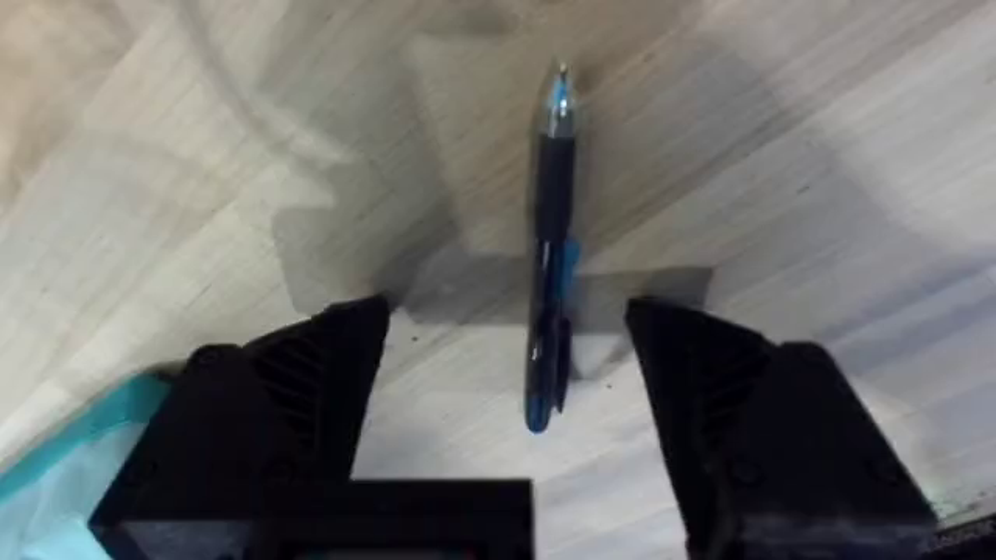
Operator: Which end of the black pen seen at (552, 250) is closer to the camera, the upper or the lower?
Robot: upper
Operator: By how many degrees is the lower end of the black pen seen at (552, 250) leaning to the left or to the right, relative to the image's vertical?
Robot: left by 2°
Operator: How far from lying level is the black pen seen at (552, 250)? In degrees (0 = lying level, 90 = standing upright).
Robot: 0°
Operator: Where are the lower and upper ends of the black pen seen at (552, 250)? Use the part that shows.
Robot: (547, 432) and (558, 64)
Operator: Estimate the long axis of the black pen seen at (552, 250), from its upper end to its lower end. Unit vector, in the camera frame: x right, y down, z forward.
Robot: [0.03, 0.80, 0.60]
